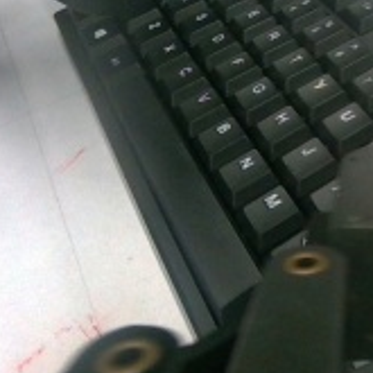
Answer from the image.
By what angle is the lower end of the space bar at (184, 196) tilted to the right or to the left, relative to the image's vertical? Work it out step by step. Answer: Ends: lower (245, 313); upper (121, 72)
Result: 27° right
